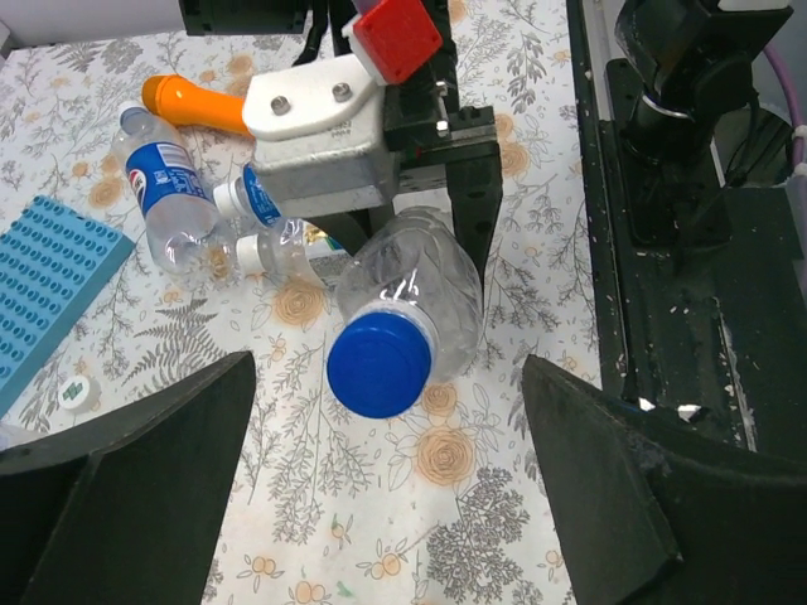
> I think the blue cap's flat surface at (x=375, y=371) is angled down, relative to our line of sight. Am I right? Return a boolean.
True
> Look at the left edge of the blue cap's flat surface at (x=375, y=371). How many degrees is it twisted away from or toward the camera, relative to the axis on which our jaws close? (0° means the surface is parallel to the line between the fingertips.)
13 degrees away from the camera.
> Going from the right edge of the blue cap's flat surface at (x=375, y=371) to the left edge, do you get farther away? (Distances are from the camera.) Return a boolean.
True
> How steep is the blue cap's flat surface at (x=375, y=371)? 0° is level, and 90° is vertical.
39 degrees.
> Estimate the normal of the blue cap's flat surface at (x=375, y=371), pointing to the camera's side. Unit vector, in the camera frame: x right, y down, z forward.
(-0.21, 0.23, -0.95)
